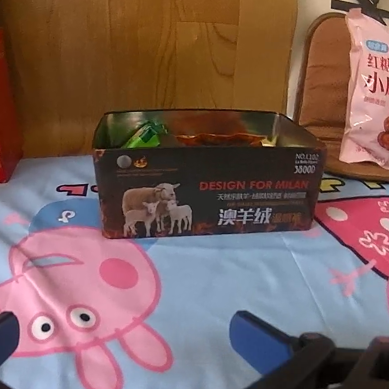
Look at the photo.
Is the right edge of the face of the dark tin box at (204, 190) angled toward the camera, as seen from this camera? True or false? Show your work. Normal (right, down, forward): [0.16, 0.46, -0.87]
Result: False
